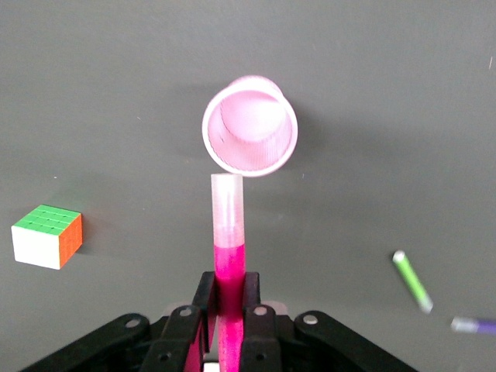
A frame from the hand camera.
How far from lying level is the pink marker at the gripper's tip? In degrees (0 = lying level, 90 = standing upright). 25°.
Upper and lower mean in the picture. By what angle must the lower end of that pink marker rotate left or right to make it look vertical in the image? Turn it 1° left.
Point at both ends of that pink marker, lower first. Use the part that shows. <231, 371> and <229, 174>
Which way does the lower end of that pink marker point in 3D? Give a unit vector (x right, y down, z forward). (0.01, 1.00, 0.01)
